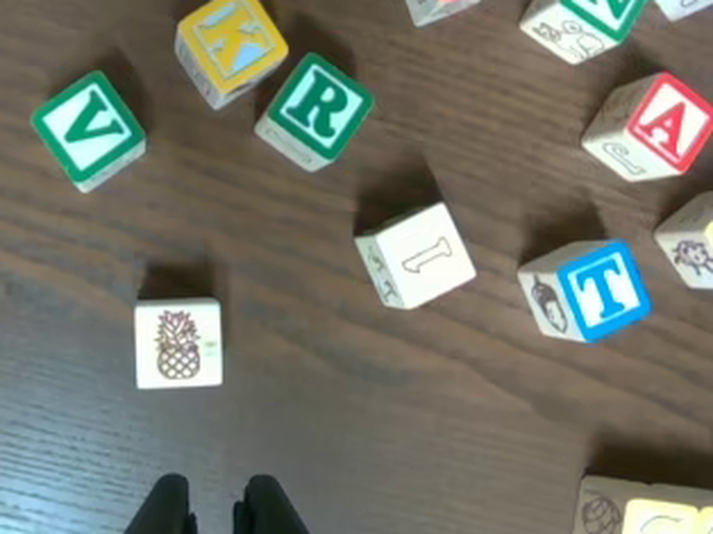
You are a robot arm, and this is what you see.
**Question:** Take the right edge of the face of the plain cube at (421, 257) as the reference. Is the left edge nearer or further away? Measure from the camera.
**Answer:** nearer

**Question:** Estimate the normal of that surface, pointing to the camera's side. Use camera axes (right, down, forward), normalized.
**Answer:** x=0.26, y=0.01, z=-0.97

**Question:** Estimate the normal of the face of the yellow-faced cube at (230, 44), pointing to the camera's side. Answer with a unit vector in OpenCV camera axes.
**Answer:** x=0.27, y=0.00, z=-0.96

